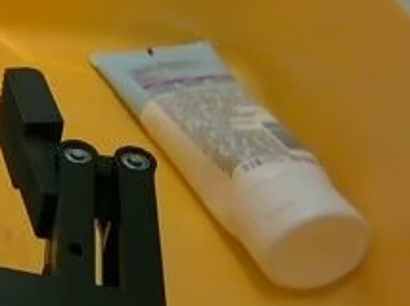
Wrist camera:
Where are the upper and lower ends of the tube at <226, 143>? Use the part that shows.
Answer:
<126, 30> and <342, 276>
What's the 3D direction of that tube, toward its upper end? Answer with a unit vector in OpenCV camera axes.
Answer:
x=-0.41, y=-0.57, z=0.71
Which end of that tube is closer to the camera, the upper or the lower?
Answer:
lower
